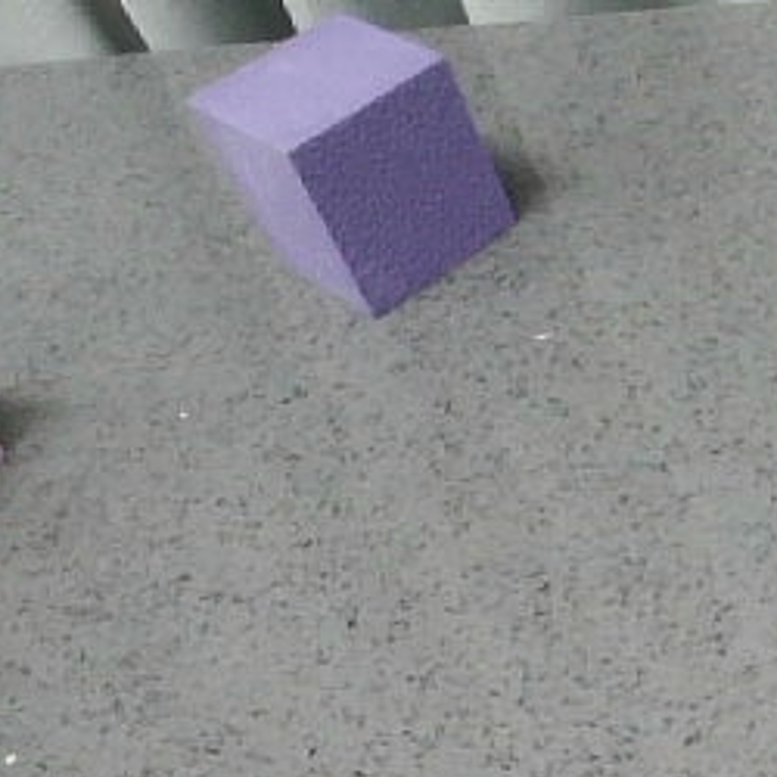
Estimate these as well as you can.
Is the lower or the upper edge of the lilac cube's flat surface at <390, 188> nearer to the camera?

the upper edge

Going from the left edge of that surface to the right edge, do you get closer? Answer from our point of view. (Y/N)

N

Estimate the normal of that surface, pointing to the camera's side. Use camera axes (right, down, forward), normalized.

[0.52, 0.32, -0.79]

